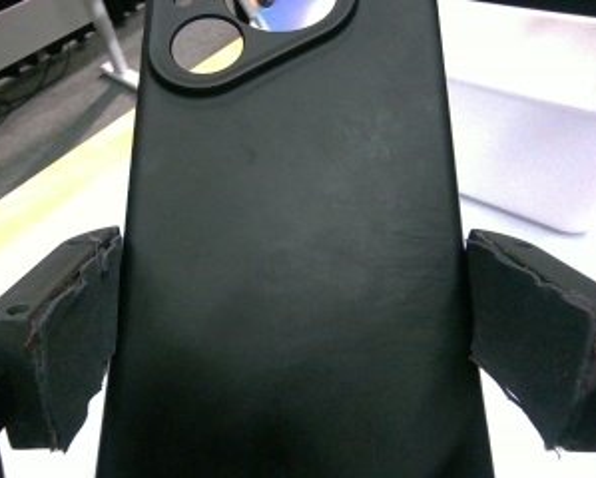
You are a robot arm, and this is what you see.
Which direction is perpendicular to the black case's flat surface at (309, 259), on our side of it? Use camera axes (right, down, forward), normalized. x=0.07, y=-0.20, z=-0.98
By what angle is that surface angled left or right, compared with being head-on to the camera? 6 degrees right.
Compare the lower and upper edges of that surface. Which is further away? Upper.
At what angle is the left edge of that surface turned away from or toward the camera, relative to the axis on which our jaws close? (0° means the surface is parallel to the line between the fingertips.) 2 degrees away.
